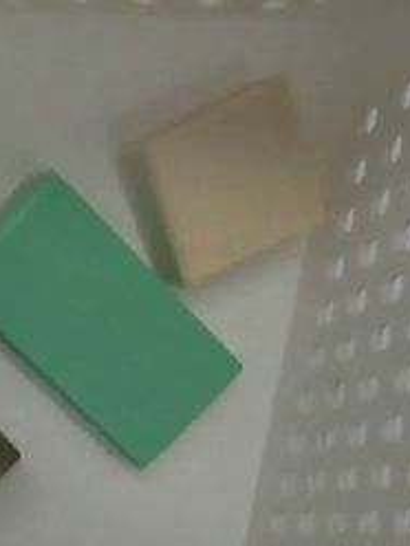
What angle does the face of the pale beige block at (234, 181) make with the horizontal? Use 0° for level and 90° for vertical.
16 deg
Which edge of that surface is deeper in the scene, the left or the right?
Right
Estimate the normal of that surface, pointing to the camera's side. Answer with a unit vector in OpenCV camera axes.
(0.43, -0.01, -0.90)
